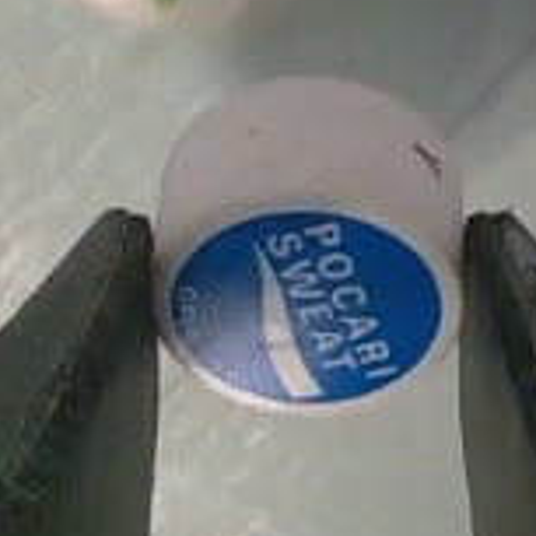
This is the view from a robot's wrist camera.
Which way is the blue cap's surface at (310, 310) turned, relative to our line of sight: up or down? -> down
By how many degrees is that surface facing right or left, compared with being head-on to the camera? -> 1 degree left
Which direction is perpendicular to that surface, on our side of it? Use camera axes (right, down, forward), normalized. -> (-0.04, 0.63, -0.78)
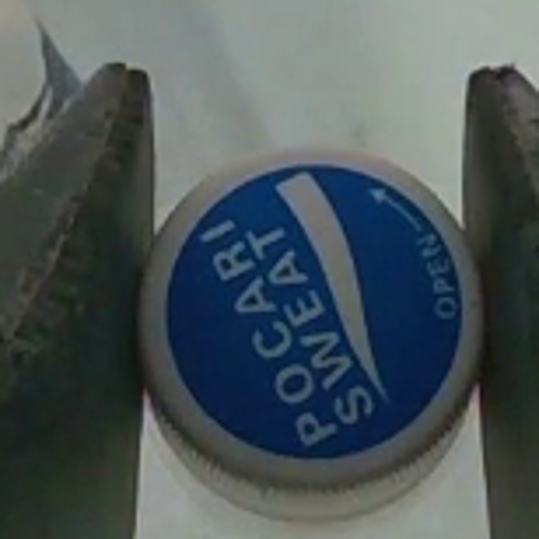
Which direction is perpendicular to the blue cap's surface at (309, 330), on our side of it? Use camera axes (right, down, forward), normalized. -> (-0.01, -0.31, -0.95)
